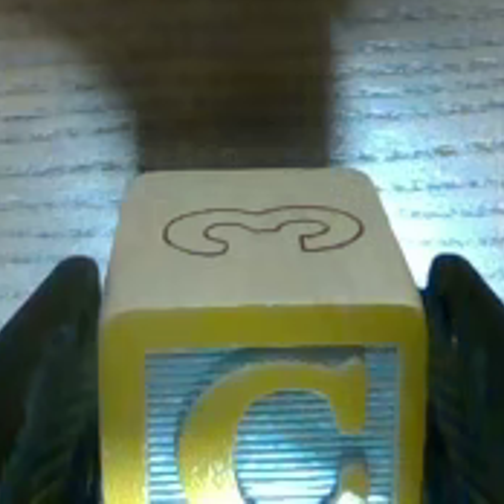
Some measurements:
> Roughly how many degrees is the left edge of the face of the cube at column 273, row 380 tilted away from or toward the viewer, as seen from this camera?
3 degrees toward
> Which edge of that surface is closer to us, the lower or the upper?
Upper
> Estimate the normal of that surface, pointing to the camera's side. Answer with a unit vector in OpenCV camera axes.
(0.03, 0.32, -0.95)
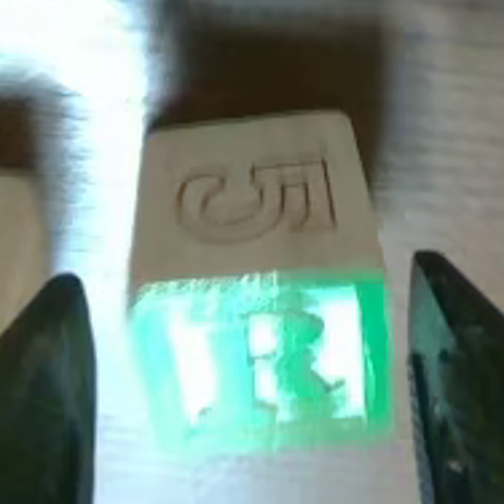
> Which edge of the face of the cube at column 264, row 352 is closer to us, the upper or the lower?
Upper
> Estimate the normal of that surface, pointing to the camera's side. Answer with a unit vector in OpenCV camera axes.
(0.01, 0.57, -0.82)
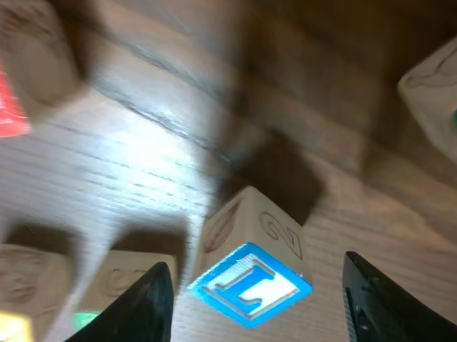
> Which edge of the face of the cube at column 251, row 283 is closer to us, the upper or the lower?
Upper
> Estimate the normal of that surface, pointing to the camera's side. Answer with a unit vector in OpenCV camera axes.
(-0.05, 0.50, -0.86)
